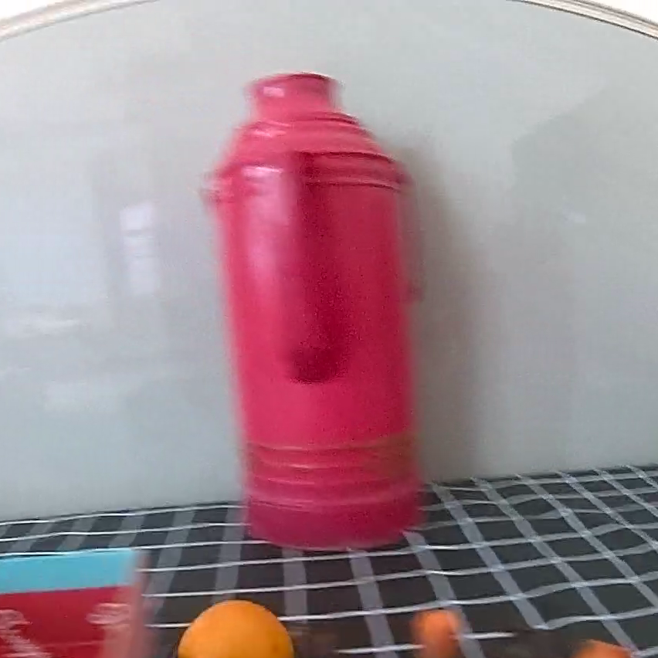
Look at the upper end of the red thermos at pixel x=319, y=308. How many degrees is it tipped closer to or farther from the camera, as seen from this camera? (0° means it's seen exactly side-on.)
Closer by 4 degrees.
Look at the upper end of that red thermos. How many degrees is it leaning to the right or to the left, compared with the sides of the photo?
Left by 6 degrees.
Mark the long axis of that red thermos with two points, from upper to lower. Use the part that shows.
x=288, y=73 and x=339, y=550
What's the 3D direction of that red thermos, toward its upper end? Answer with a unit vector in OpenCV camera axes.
(-0.08, -0.99, -0.09)
